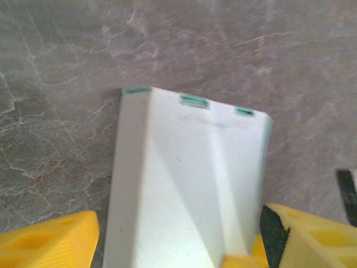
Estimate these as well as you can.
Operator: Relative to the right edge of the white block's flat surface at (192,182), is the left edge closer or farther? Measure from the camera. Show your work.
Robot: Normal (right, down, forward): [0.56, 0.12, -0.82]
Result: closer
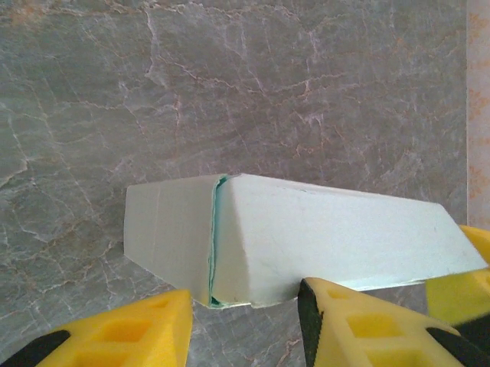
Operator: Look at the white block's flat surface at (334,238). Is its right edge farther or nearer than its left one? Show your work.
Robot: Normal (right, down, forward): [0.50, -0.41, -0.76]
Result: farther
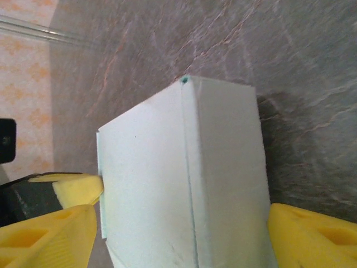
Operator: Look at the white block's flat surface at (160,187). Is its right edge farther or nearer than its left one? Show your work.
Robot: Normal (right, down, forward): [-0.84, 0.02, -0.54]
Result: nearer
